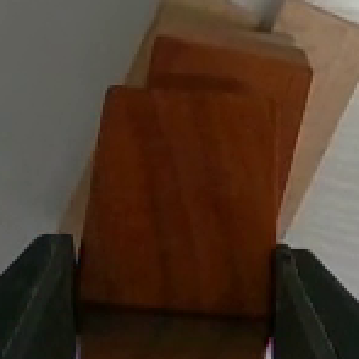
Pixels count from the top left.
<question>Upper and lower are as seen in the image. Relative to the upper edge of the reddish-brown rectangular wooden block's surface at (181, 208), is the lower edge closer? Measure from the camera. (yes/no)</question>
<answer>yes</answer>
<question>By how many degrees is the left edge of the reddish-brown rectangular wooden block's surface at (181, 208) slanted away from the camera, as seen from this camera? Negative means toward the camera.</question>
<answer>0</answer>
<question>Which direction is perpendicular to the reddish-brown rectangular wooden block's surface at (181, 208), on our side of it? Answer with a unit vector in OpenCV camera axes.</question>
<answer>x=0.00, y=-0.34, z=-0.94</answer>
